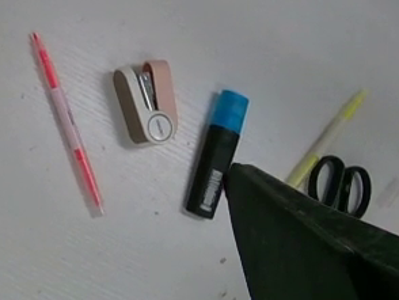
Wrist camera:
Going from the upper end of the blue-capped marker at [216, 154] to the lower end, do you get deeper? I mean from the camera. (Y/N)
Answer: N
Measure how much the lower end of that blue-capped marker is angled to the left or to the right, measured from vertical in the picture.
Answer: Left by 18°.
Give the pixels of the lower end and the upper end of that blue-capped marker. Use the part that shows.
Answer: [196, 215] and [236, 92]
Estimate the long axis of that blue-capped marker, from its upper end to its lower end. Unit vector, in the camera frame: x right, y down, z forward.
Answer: (-0.31, 0.93, -0.20)
